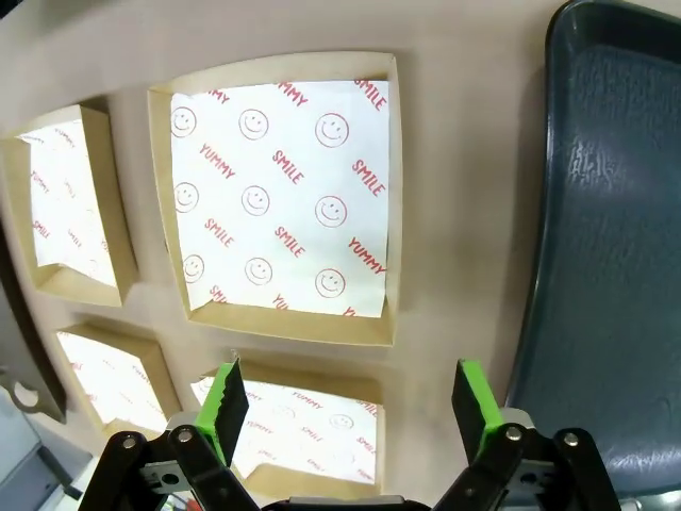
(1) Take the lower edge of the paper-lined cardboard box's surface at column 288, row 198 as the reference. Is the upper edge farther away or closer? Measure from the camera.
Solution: closer
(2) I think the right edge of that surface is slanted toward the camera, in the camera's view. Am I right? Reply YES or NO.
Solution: YES
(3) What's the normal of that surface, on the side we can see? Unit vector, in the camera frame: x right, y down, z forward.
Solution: [-0.23, 0.39, -0.89]
